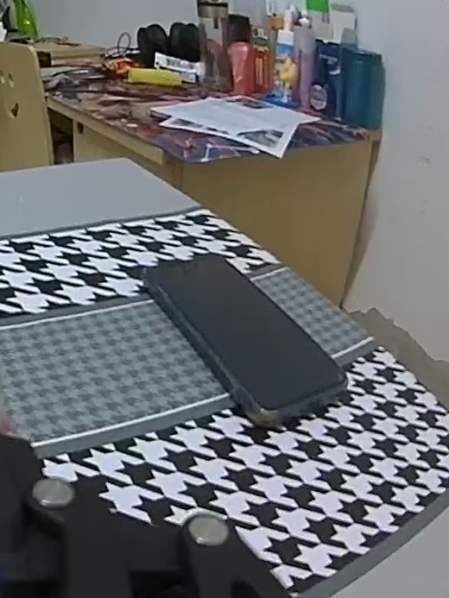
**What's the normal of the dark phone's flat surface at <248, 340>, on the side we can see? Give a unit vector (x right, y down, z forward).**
x=0.17, y=-0.84, z=-0.51

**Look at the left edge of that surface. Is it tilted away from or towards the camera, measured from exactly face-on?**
Towards

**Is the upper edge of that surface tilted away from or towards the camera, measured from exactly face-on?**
Away

